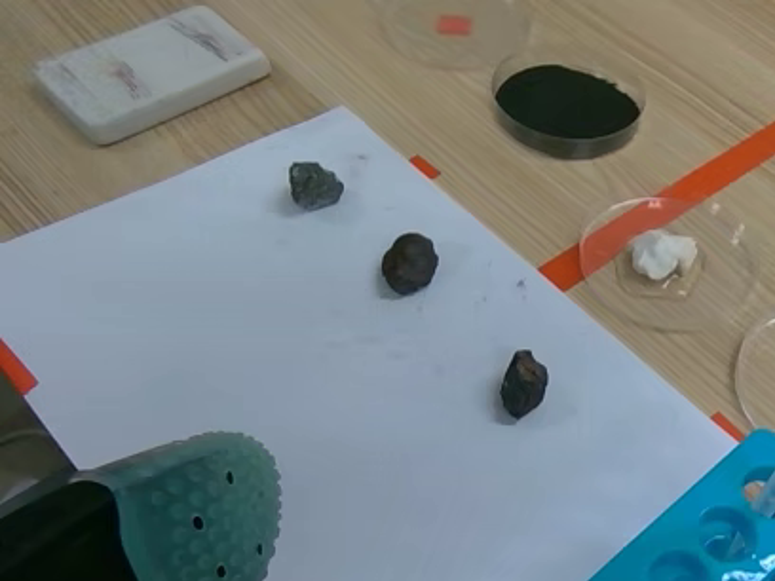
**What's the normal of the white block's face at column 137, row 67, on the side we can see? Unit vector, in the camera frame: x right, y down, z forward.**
[-0.11, -0.65, -0.75]

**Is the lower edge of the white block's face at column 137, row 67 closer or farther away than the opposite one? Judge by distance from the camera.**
Closer

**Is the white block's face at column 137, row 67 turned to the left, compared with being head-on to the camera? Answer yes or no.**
Yes

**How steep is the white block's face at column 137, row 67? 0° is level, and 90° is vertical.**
1 degree

